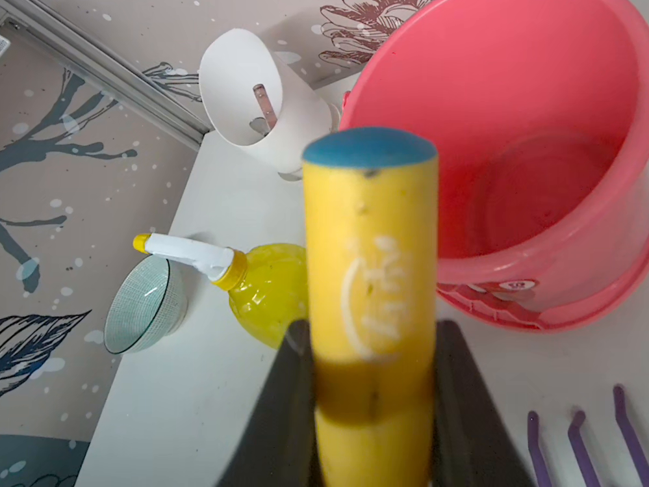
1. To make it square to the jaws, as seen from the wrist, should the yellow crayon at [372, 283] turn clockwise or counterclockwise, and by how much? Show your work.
Ends: upper [372, 127]; lower [372, 486]
Axis, lower to upper (right, down, forward): (-0.02, -0.94, -0.35)
Fingers: (0.11, -0.70, 0.71)
Result: 0 deg
